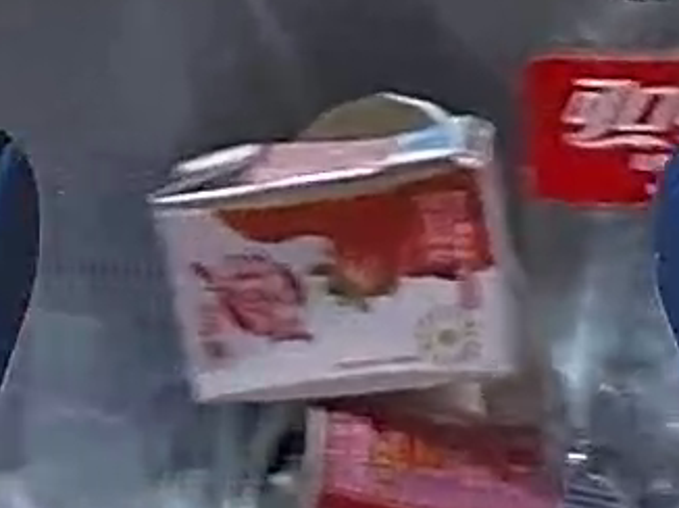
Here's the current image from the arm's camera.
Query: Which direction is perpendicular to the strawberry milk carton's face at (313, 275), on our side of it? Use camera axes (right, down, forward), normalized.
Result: x=-0.04, y=0.32, z=-0.95
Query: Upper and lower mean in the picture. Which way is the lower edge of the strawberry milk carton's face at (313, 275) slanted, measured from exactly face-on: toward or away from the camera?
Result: Away.
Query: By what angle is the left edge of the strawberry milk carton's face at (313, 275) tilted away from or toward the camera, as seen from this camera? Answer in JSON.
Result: {"direction": "away", "degrees": 4}
